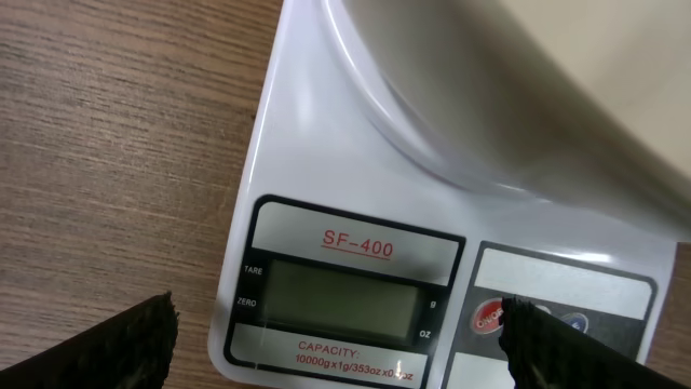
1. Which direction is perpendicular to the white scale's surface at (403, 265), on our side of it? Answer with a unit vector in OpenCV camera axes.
(0.09, 0.06, -0.99)
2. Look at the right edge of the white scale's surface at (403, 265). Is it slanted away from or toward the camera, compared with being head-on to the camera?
away
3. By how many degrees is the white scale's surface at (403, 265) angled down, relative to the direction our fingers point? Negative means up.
-22
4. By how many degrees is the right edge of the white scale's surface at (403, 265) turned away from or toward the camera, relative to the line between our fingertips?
away by 5°
